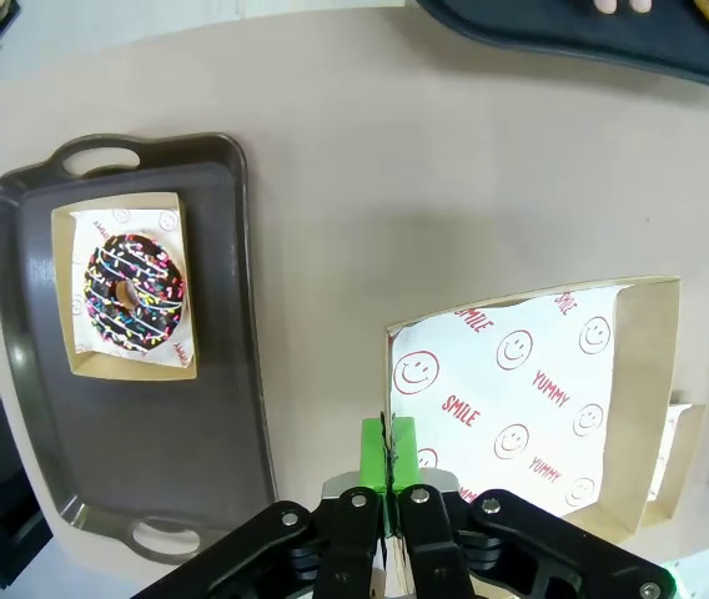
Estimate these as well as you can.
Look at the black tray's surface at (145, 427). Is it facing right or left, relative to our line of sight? left
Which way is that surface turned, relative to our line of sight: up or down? down
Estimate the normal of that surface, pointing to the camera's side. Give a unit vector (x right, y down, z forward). x=-0.07, y=0.19, z=-0.98
